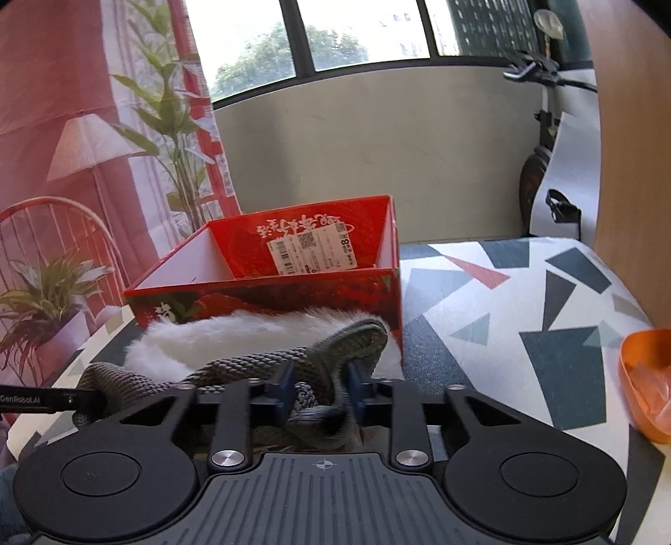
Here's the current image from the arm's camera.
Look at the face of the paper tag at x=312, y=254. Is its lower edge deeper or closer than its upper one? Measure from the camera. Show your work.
Normal (right, down, forward): [-0.17, 0.43, -0.89]
Result: Deeper.
